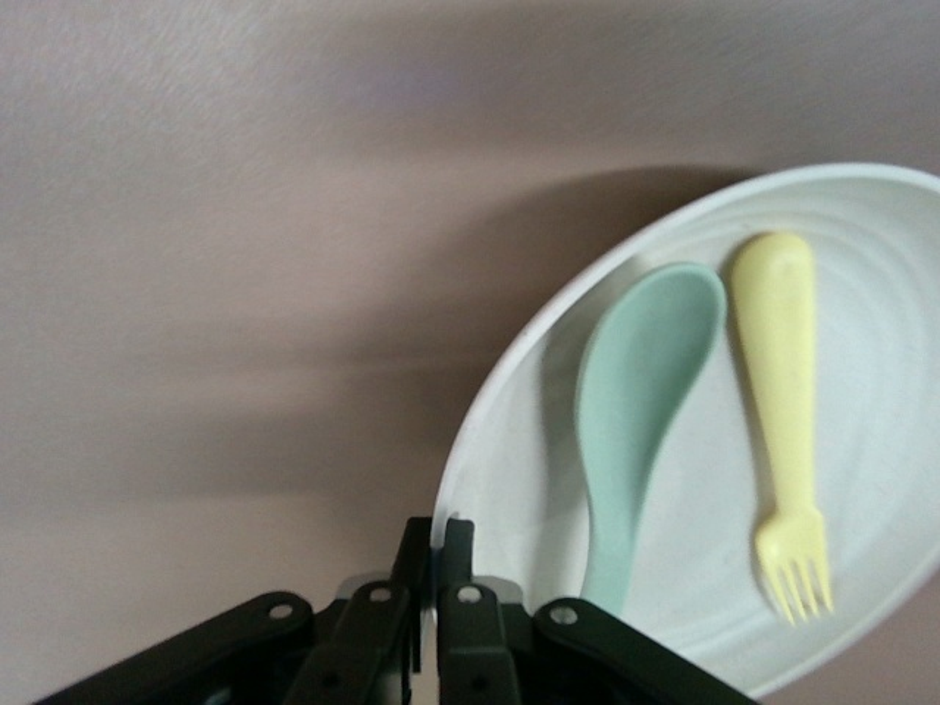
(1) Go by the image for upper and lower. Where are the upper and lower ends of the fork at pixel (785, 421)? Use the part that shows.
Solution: (768, 233) and (802, 624)
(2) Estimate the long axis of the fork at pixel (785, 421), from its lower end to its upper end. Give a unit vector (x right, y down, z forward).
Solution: [-0.31, -0.85, -0.42]
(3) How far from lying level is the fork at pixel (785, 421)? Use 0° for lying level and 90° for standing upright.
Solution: 2 deg.
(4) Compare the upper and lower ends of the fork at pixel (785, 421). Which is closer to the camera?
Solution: The upper end.
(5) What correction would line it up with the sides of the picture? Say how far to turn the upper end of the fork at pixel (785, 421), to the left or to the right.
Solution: Turn it to the right by 5 deg.
